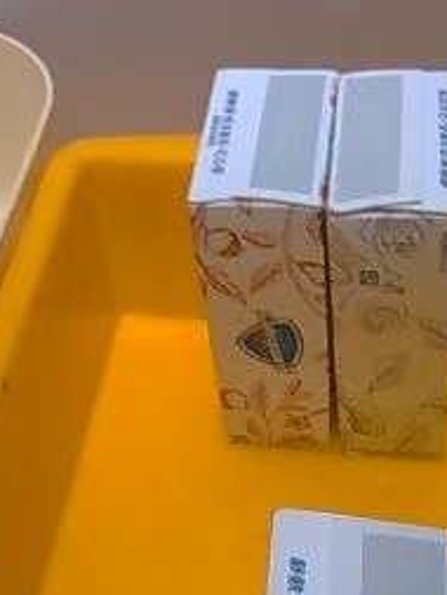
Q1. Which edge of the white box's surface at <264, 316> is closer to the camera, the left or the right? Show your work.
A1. Normal (right, down, forward): (-0.16, 0.67, -0.72)
Result: Right.

